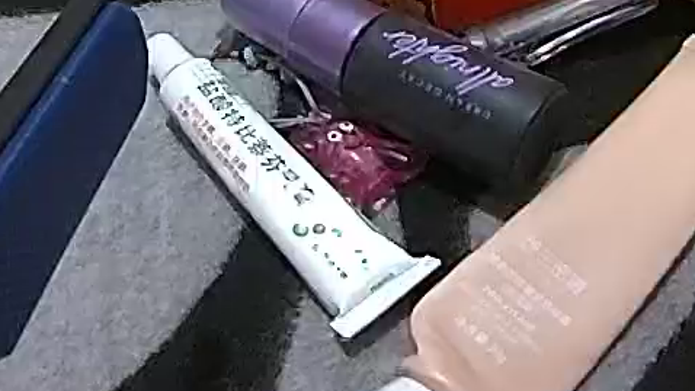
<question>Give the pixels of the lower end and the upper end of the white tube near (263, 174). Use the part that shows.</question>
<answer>(393, 311) and (143, 28)</answer>
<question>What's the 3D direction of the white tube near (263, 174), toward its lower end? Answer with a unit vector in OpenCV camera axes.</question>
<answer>[0.64, 0.68, -0.35]</answer>
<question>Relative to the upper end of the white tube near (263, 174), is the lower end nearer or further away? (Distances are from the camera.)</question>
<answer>Nearer</answer>
